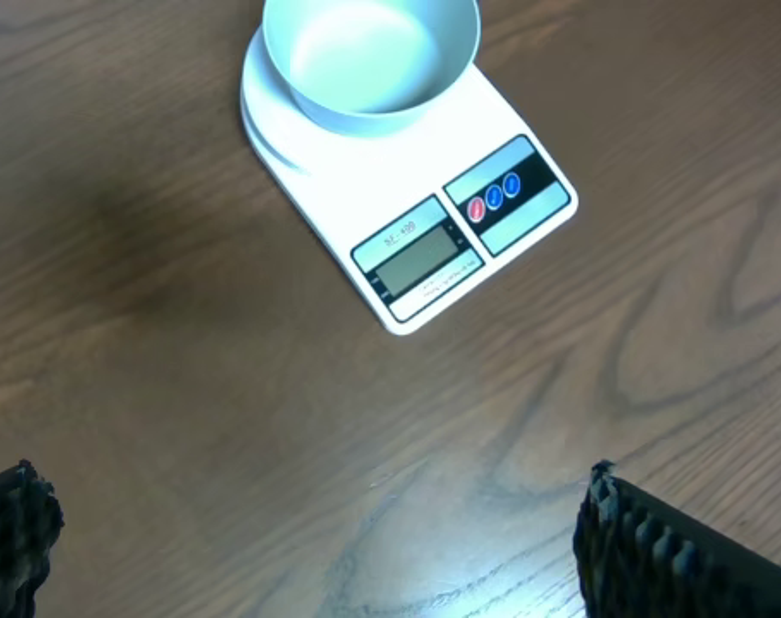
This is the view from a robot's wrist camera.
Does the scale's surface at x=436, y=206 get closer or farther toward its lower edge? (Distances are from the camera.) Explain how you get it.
Normal (right, down, forward): x=0.19, y=-0.13, z=-0.97
Result: Closer.
